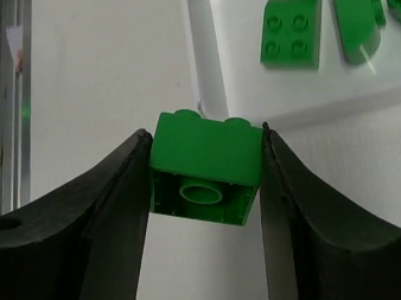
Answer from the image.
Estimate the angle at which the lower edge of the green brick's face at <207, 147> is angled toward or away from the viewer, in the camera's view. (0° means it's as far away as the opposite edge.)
19° toward
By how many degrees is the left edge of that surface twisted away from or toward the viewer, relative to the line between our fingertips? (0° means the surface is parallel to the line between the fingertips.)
5° toward
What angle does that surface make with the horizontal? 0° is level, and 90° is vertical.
32°
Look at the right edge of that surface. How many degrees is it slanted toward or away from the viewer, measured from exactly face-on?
3° away
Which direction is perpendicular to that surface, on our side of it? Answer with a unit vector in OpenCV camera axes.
(0.04, -0.32, -0.95)
